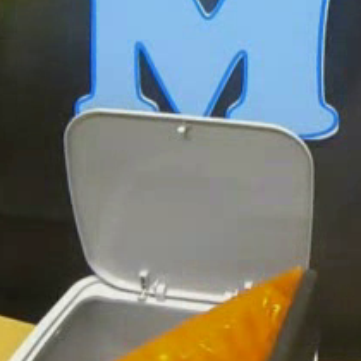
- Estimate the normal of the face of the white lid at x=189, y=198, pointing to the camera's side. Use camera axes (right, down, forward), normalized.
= x=-0.18, y=0.43, z=-0.89
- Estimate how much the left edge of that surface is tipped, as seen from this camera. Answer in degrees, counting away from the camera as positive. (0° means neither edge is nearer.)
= 10
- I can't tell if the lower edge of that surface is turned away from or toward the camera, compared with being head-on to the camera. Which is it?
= Away
